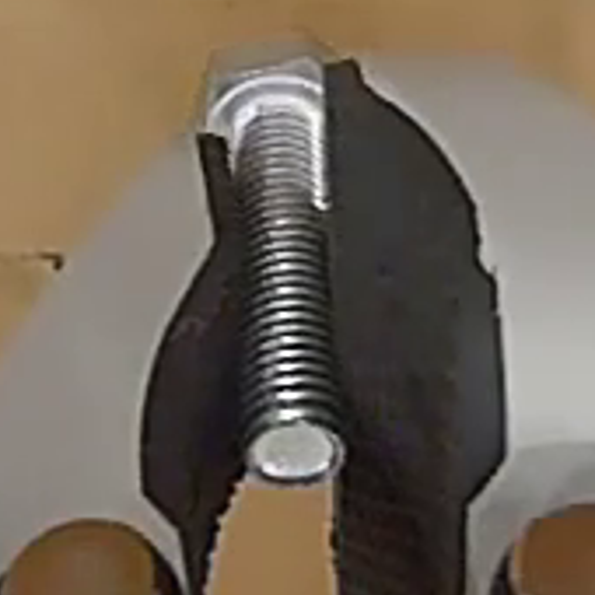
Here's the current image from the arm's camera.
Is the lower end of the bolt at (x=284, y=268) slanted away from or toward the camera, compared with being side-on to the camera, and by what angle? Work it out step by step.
Ends: lower (x=296, y=483); upper (x=271, y=56)
Axis, upper to lower (right, down, forward): [0.06, 0.99, -0.11]
Result: 7 degrees toward
